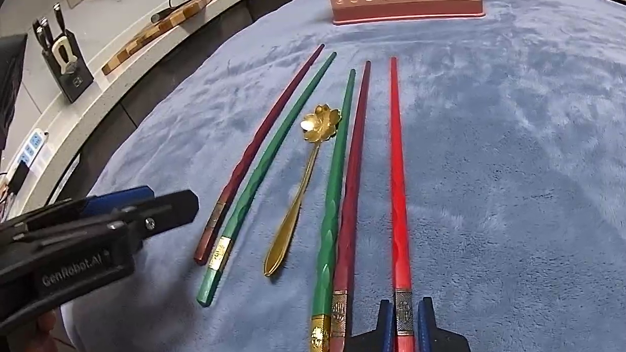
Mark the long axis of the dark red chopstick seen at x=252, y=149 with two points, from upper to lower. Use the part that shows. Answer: x=323, y=44 and x=197, y=263
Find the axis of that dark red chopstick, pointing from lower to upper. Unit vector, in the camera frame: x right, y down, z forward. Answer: (0.30, -0.76, 0.58)
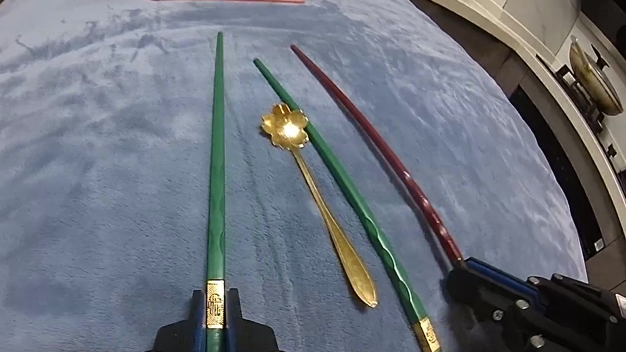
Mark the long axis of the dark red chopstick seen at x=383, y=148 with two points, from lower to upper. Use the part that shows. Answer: x=459, y=264 and x=290, y=46
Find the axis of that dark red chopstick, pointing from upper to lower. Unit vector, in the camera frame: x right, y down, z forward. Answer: (0.50, 0.76, -0.41)
